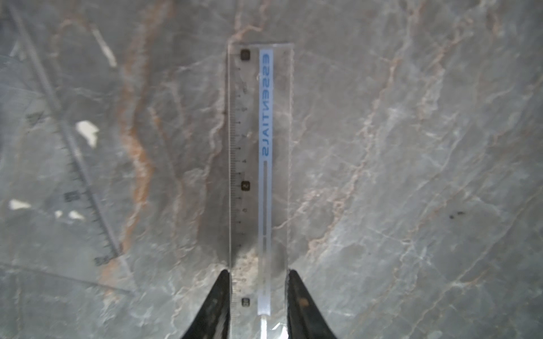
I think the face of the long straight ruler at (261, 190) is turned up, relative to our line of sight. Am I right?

No.

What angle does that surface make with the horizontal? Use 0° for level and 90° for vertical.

0 degrees.

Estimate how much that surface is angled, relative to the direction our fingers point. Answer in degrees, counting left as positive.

-4

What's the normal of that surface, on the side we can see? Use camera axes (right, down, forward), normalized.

(0.11, 0.24, -0.96)

